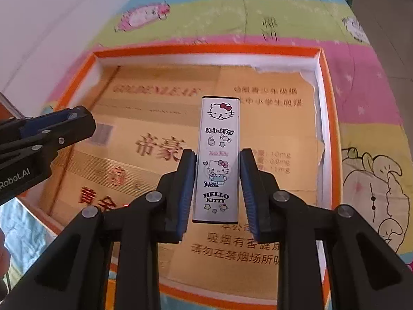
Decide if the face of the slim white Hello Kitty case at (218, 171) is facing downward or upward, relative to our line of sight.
Upward
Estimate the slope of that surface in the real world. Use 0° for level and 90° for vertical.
13°
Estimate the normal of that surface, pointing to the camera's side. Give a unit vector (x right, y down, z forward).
(-0.03, -0.29, -0.96)
